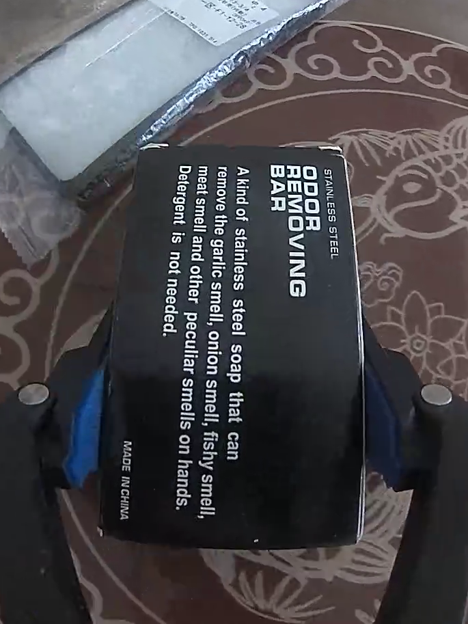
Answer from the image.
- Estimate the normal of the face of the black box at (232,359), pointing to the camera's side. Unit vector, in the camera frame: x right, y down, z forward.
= x=0.03, y=-0.23, z=-0.97
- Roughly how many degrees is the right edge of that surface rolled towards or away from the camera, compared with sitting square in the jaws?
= Away by 1 deg.
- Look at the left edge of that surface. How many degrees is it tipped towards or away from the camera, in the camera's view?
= Towards by 2 deg.
